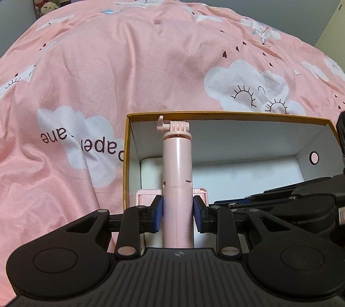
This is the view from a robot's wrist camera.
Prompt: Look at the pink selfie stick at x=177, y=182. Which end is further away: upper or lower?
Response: the upper end

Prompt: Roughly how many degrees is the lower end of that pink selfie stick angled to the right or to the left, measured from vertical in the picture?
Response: 0 deg

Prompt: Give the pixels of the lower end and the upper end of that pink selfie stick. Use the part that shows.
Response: x=177, y=248 and x=177, y=115

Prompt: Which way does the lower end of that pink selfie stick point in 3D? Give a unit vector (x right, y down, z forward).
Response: (-0.01, 0.95, -0.31)

